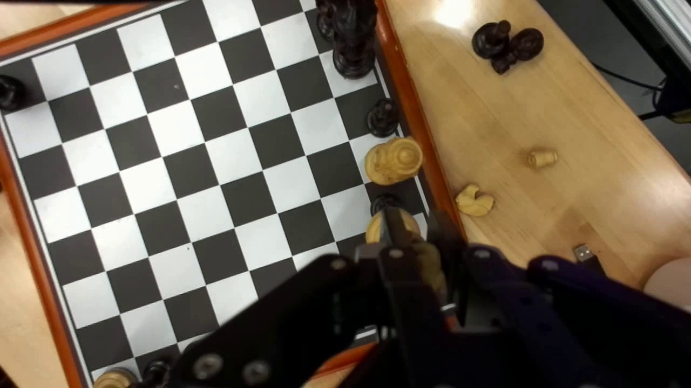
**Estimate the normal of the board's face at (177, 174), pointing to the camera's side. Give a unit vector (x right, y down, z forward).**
x=-0.01, y=0.01, z=-1.00

